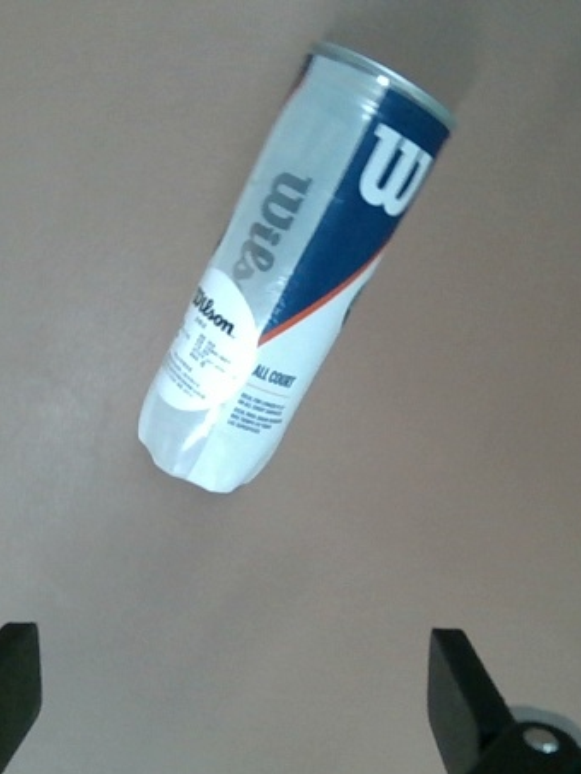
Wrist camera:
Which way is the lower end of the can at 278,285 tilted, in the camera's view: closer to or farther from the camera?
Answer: Farther from the camera.
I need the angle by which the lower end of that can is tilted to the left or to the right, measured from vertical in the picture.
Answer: 28 degrees to the left.
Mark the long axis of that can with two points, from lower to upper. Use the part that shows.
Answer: 176,477 and 392,71
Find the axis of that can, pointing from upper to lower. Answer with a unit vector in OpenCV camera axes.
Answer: (-0.48, 0.84, 0.26)
